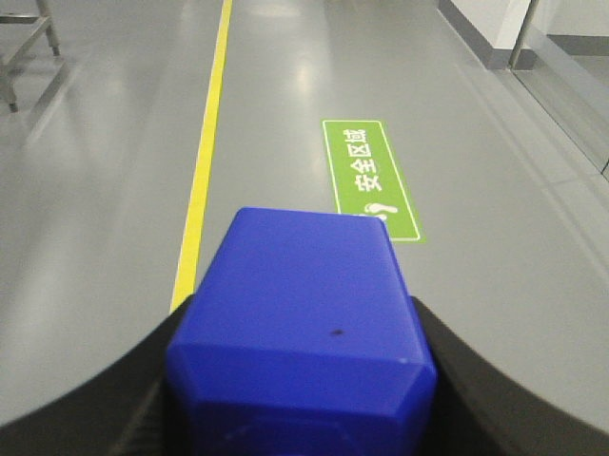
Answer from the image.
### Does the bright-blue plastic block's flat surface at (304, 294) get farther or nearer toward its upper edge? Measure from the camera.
farther

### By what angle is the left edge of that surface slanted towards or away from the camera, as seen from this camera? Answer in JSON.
{"direction": "towards", "degrees": 4}

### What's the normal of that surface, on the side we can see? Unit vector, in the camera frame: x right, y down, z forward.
(0.03, -0.90, -0.43)

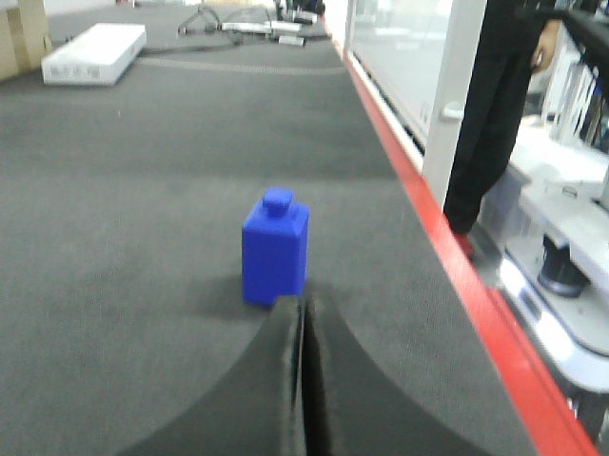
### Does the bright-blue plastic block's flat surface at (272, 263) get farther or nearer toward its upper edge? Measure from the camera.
nearer

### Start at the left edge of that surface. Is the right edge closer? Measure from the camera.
yep

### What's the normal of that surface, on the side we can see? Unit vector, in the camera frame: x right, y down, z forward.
(-0.17, 0.46, -0.87)

